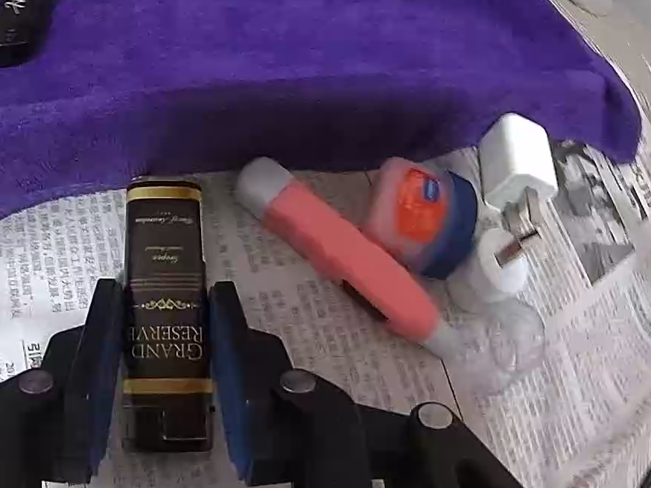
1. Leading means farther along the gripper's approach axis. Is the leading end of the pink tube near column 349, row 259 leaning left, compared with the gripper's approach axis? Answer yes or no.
Yes
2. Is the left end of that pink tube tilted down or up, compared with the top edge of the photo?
Up
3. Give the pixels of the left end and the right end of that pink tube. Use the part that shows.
column 241, row 171 and column 452, row 348
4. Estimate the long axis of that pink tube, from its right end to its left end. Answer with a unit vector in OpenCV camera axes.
(-0.77, -0.63, -0.03)
